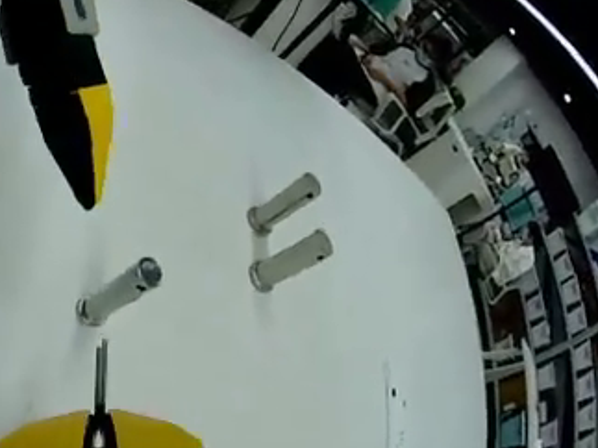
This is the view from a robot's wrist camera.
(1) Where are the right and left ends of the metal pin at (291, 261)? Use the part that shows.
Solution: (330, 239) and (252, 281)
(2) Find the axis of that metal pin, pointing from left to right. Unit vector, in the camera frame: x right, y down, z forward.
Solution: [0.76, -0.44, -0.48]
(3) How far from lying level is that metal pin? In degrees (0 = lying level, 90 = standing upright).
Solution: 89°
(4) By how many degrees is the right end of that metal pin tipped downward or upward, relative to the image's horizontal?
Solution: upward by 28°
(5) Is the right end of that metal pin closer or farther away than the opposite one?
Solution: closer
